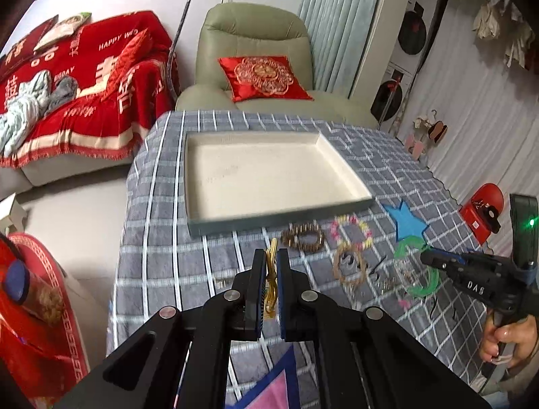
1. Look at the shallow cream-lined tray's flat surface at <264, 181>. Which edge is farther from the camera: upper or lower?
Upper.
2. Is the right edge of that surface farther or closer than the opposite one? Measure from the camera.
Farther.
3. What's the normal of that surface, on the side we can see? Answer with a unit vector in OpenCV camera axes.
(0.18, -0.67, -0.72)
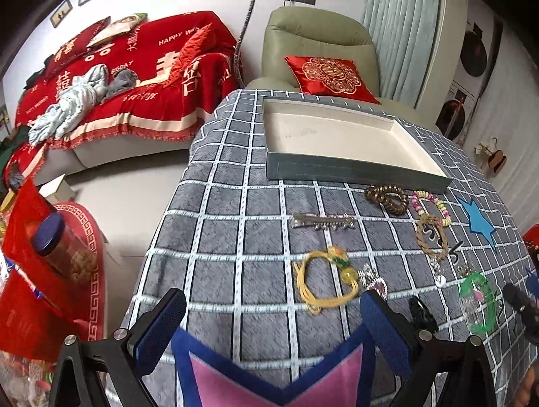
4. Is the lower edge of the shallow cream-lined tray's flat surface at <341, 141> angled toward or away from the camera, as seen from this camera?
Toward.
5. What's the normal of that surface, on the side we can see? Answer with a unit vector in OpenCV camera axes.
(0.07, -0.70, -0.71)
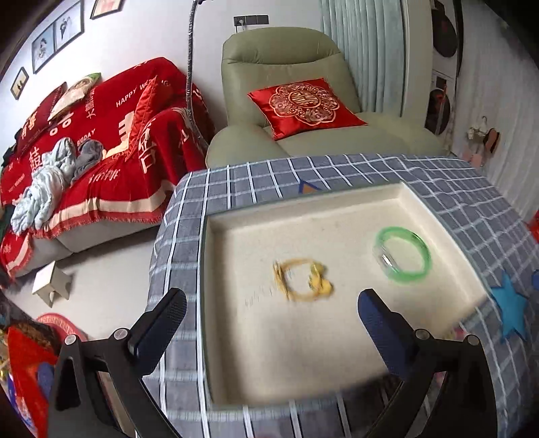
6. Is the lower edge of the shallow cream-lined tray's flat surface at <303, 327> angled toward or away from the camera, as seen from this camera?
Toward.
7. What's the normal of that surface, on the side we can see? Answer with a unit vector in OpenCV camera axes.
(-0.09, -0.72, -0.68)
